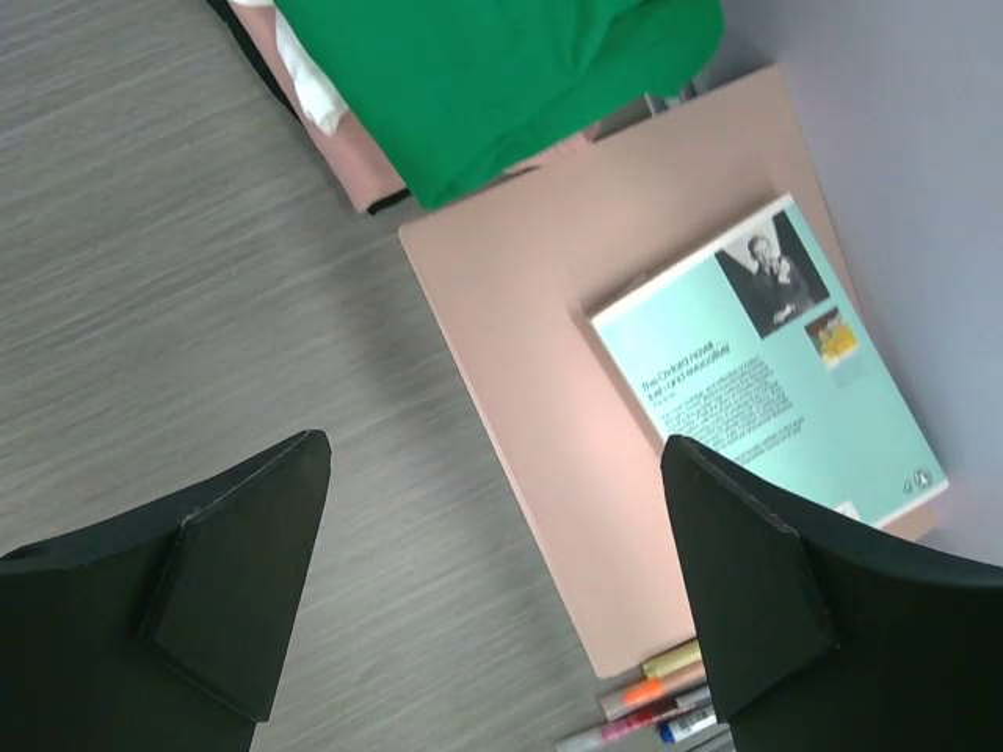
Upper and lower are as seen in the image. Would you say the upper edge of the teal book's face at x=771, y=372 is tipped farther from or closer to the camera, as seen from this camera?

closer

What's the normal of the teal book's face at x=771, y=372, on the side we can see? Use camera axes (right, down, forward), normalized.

(0.02, 0.15, -0.99)

